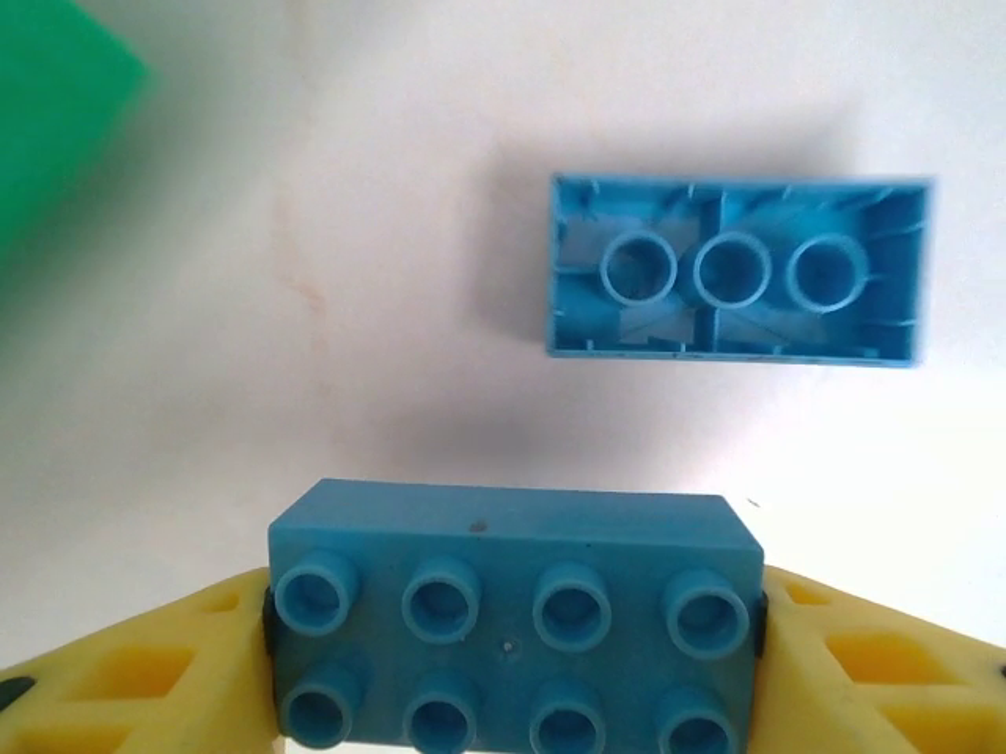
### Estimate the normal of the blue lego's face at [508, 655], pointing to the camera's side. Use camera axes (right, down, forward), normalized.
[-0.08, 0.13, -0.99]

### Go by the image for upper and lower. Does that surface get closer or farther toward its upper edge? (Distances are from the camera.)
Closer.

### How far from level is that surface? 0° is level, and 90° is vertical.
2 degrees.

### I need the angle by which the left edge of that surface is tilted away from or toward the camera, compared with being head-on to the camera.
5 degrees away.

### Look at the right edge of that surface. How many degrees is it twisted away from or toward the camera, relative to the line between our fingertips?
4 degrees toward.

